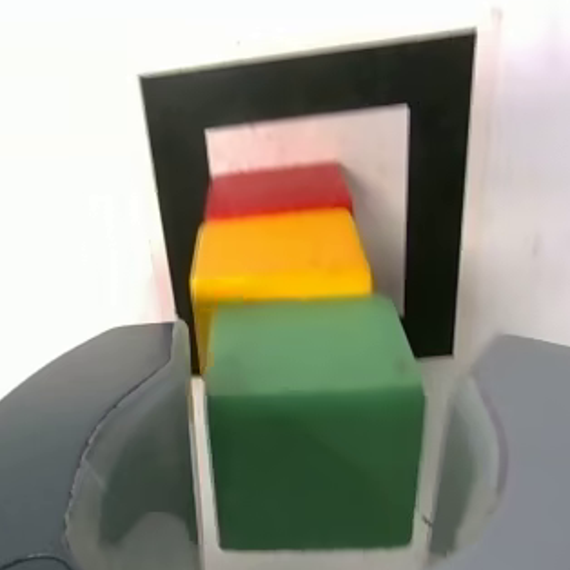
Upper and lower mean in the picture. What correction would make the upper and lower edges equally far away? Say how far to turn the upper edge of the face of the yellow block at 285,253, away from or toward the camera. turn it 67 degrees toward the camera
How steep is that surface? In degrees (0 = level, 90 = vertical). 88 degrees
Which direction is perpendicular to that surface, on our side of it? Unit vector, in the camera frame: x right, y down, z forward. x=-0.06, y=-0.90, z=-0.43
